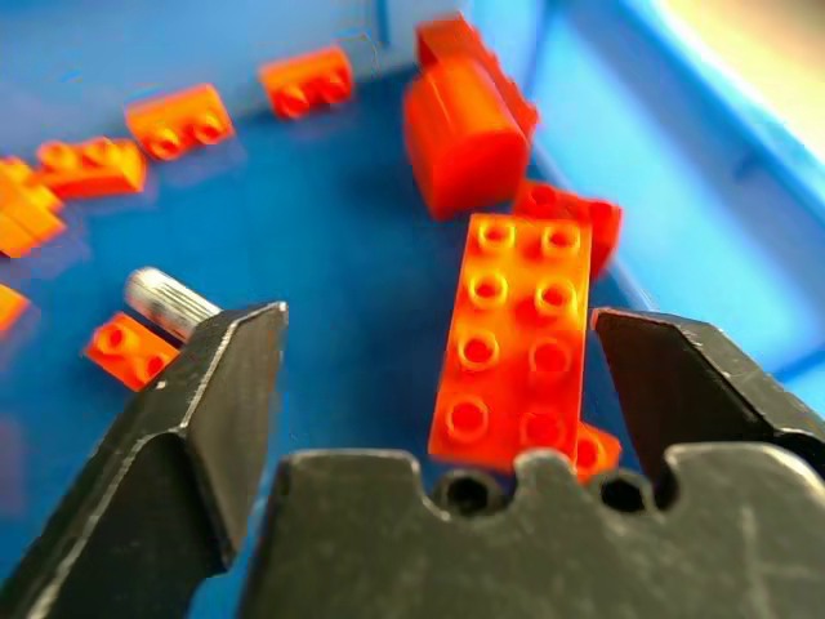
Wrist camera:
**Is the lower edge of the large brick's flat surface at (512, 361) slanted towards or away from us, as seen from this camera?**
towards

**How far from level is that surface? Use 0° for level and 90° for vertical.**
10 degrees

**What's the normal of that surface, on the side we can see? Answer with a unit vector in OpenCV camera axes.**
x=-0.21, y=-0.48, z=-0.85

